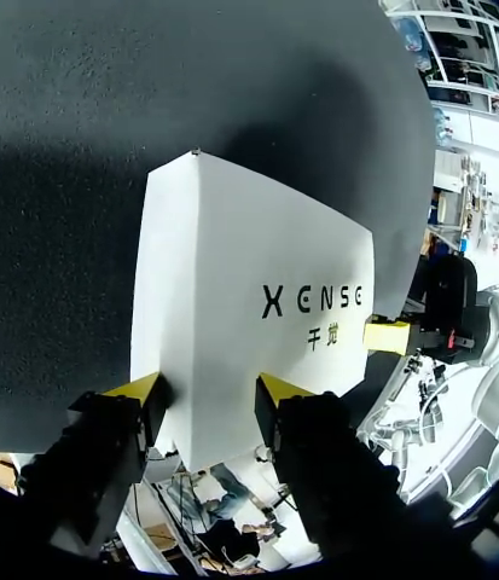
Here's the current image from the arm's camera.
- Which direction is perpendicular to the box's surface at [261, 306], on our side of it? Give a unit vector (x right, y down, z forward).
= x=0.70, y=0.09, z=-0.71
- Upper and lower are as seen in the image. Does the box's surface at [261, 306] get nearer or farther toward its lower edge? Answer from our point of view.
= farther
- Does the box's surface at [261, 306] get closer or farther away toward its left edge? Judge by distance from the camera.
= closer
